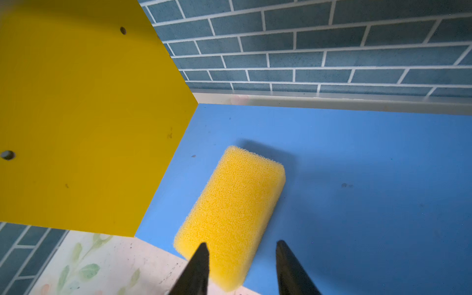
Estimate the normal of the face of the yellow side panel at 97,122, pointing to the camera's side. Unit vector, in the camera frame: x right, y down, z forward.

[0.92, 0.13, -0.38]

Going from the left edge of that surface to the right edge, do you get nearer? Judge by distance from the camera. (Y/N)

N

